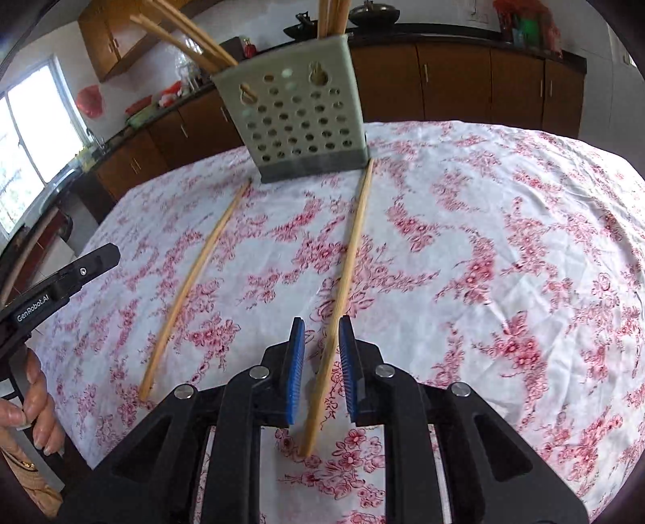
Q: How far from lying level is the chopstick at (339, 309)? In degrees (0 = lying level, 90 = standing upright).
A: 1 degree
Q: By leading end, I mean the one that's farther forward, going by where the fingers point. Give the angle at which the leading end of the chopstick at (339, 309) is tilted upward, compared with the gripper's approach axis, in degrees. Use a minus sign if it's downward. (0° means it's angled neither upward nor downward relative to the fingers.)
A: 39
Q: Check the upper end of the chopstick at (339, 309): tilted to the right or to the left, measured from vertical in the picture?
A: to the right
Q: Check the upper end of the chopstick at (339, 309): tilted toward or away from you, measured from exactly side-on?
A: away from me
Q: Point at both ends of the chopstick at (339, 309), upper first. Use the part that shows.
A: (370, 158) and (301, 456)
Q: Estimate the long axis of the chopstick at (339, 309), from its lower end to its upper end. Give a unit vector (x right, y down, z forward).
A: x=0.23, y=-0.79, z=0.57
